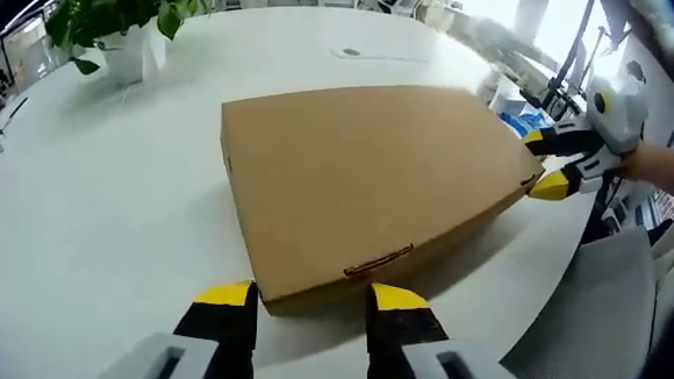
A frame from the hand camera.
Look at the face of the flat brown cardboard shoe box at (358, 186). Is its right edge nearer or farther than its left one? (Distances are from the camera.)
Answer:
Farther
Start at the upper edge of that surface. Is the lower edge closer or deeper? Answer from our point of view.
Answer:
Closer
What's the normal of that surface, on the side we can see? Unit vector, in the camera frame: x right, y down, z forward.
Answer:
(0.16, -0.59, -0.79)
